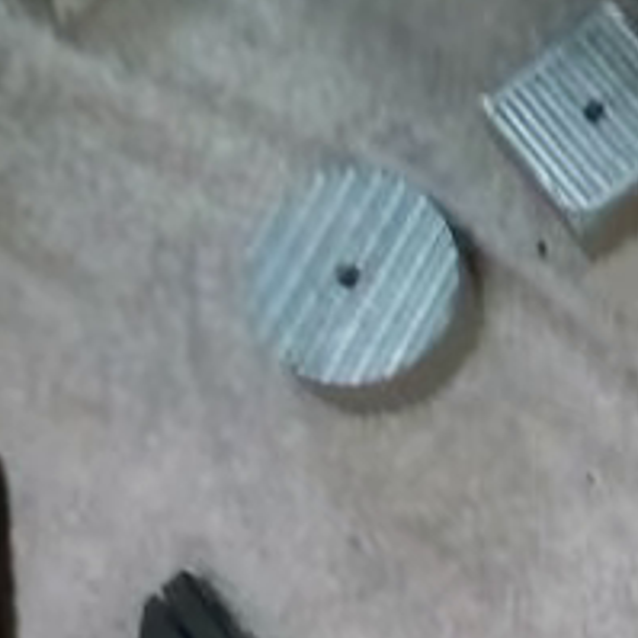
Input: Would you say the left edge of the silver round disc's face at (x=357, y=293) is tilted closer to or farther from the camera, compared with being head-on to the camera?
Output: Farther
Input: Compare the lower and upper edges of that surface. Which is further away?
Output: Upper
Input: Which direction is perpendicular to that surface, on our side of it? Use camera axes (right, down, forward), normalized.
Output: (-0.26, -0.26, -0.93)
